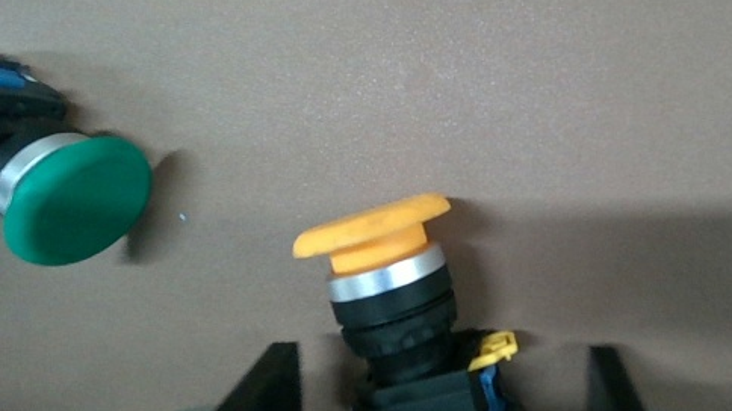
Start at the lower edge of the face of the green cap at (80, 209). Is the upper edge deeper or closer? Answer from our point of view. Closer.
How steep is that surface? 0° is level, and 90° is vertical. 78 degrees.
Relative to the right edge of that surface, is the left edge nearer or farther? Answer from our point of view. Nearer.
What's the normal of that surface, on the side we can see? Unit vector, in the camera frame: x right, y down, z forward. (0.76, 0.43, -0.49)
